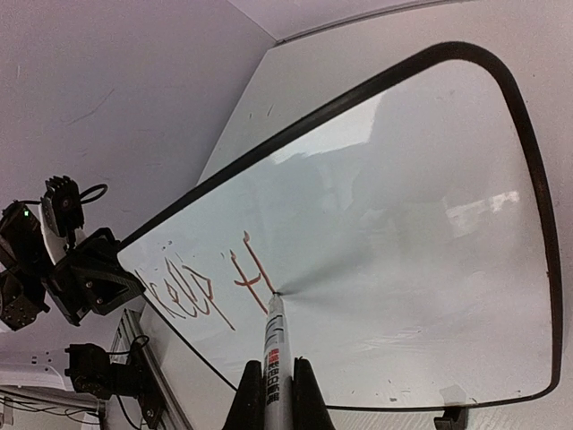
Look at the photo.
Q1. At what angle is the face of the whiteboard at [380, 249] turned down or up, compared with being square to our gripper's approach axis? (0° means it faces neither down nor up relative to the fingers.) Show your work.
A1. Normal (right, down, forward): x=-0.40, y=0.52, z=-0.76
Fingers: x=-0.02, y=-0.44, z=0.90
Result: down by 8°

